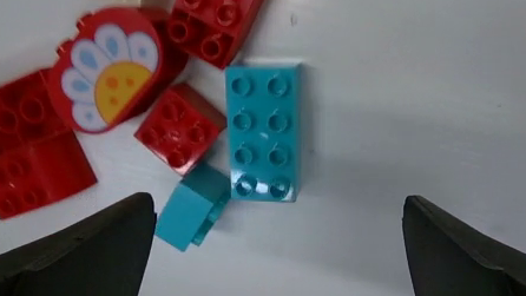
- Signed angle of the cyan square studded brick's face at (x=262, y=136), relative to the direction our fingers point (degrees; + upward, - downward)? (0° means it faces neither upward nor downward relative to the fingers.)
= 33
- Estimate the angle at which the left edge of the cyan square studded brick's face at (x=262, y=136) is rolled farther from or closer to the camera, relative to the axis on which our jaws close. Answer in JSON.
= {"direction": "farther", "degrees": 7}
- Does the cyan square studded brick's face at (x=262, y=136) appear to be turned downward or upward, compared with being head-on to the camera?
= Down.
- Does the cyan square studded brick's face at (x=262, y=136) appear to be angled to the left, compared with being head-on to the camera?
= Yep.
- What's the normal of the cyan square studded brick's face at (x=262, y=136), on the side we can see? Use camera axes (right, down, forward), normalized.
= (-0.19, 0.28, -0.94)
